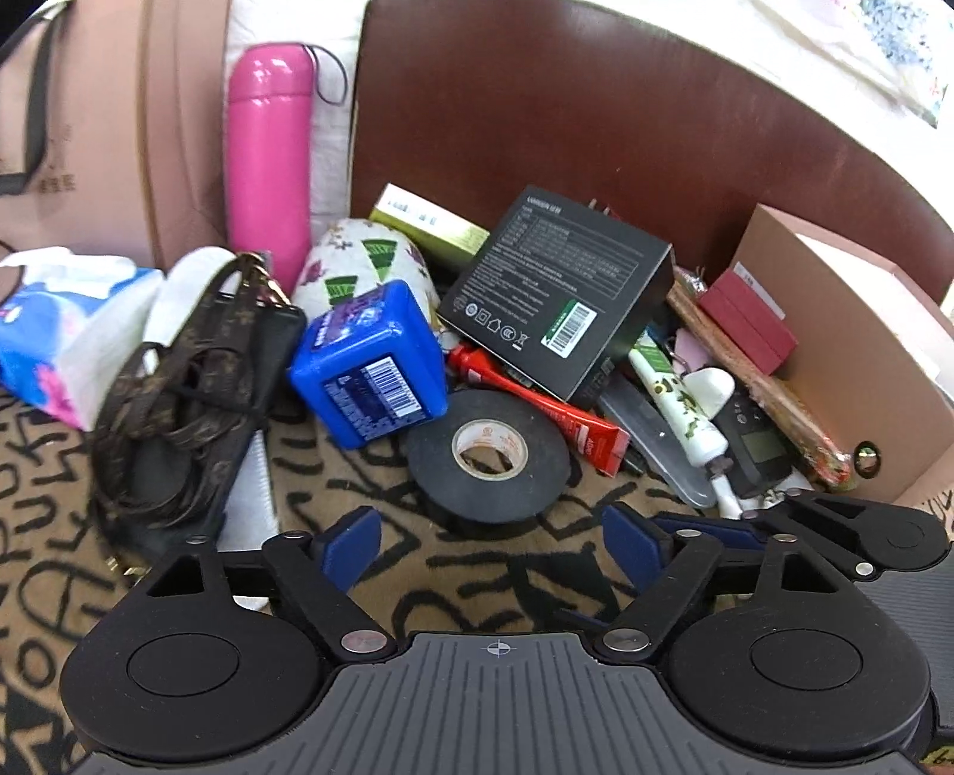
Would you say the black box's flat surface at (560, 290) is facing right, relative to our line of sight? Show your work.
Normal (right, down, forward): (-0.44, -0.22, -0.87)
Result: no
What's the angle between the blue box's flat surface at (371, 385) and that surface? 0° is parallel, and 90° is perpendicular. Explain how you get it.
Normal (right, down, forward): (0.04, 0.56, -0.83)
Other normal: (-0.44, -0.22, -0.87)
Result: 55 deg
